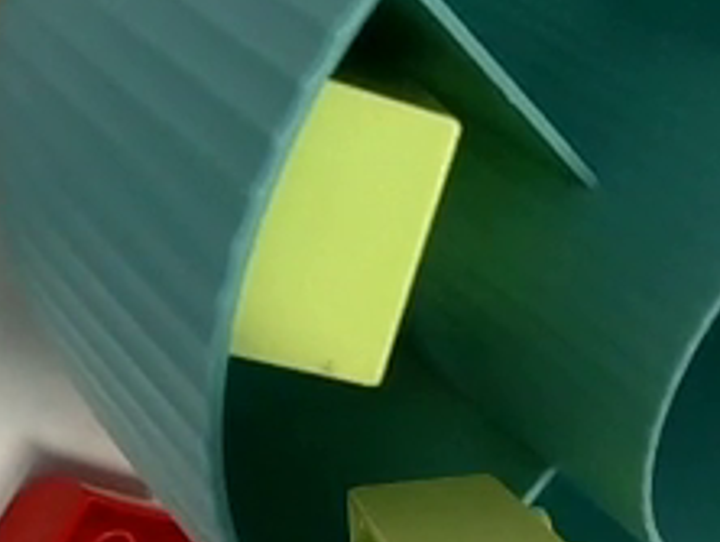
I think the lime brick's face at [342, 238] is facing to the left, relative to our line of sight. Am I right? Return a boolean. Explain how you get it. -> Normal (right, down, forward): (0.30, 0.26, -0.92)
Result: false
